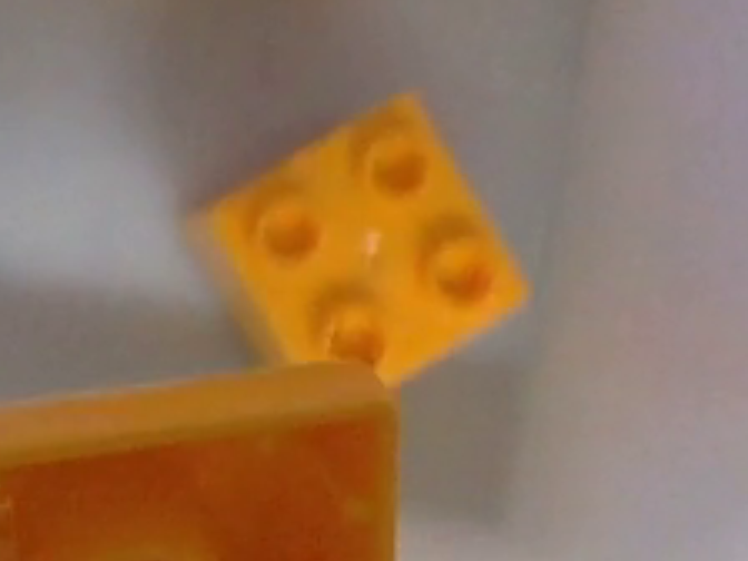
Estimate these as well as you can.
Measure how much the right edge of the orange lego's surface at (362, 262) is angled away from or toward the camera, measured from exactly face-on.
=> 10° away
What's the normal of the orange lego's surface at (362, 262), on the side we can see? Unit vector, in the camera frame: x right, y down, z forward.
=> [0.18, 0.02, -0.98]
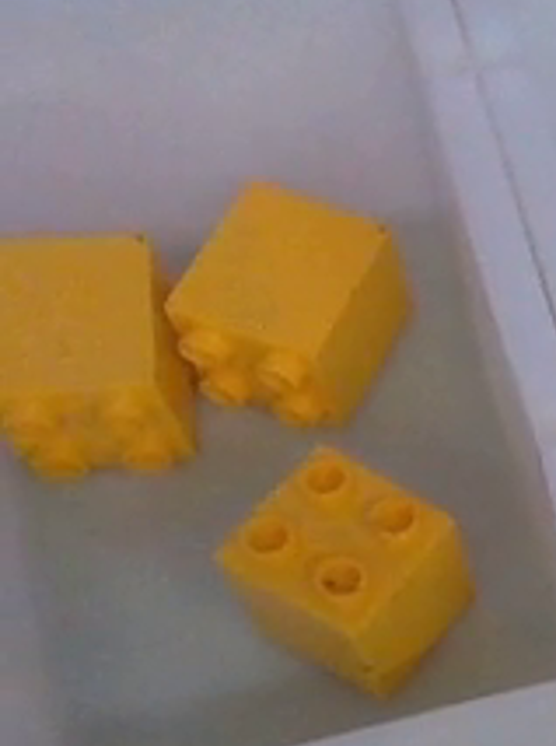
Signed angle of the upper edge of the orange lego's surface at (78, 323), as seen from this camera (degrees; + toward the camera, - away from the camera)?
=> -34
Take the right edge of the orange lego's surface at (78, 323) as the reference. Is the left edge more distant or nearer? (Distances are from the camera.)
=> More distant
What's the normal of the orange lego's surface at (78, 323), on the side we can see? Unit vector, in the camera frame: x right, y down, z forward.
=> [-0.19, -0.52, -0.84]
